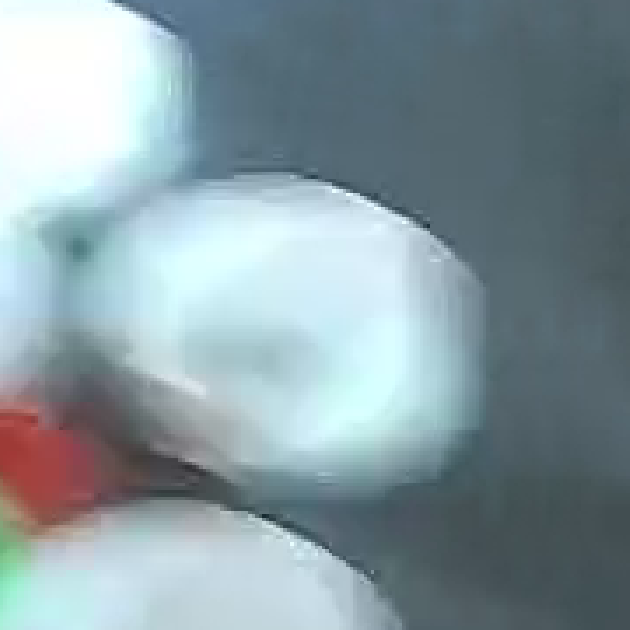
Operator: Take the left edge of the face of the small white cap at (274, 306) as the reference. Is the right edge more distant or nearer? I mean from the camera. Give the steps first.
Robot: Normal (right, down, forward): x=-0.19, y=-0.68, z=-0.71
Result: nearer
